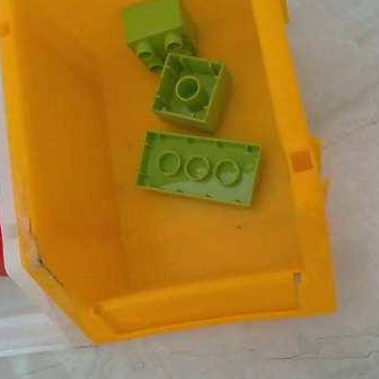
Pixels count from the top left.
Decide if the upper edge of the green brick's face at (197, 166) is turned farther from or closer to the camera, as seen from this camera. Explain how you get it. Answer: Normal (right, down, forward): x=-0.32, y=-0.08, z=-0.94
Result: farther
